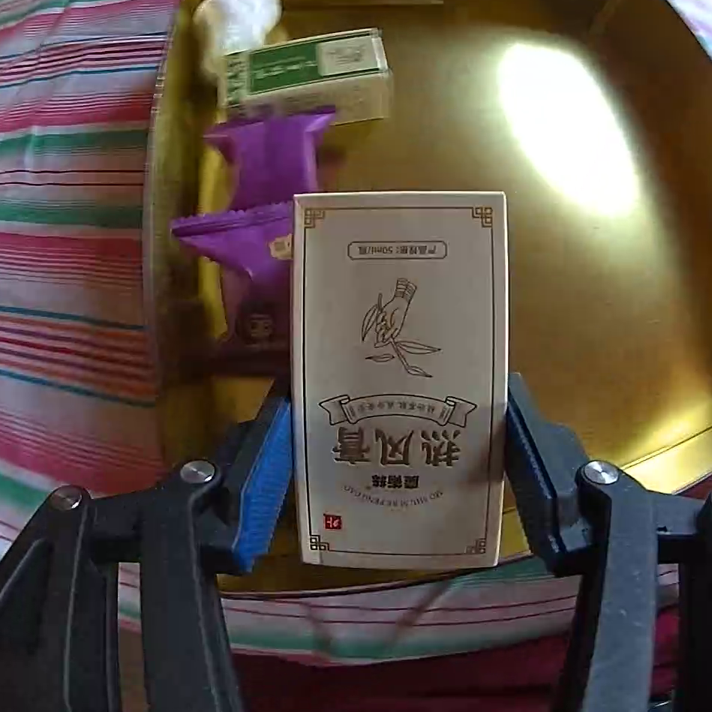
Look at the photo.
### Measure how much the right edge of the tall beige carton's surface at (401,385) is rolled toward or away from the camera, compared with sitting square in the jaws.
Toward the camera by 2°.

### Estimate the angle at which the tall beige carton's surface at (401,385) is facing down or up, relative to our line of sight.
Down by 5°.

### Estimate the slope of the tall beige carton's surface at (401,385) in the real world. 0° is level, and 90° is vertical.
13°.

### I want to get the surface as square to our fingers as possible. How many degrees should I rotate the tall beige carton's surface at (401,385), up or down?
Turn it down by 25°.

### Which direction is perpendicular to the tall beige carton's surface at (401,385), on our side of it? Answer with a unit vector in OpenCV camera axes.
x=-0.12, y=0.03, z=-0.99

